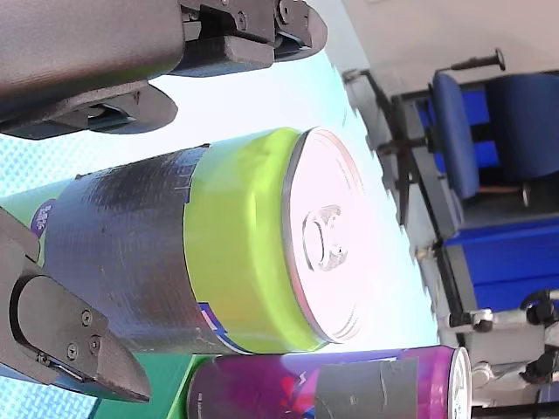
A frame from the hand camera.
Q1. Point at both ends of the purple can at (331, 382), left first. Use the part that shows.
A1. (186, 383) and (471, 373)

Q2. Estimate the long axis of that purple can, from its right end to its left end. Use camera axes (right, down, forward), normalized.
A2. [-0.88, 0.15, 0.44]

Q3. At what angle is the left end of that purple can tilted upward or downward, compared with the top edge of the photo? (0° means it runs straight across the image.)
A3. down by 2 degrees

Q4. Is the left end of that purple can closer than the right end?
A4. nope

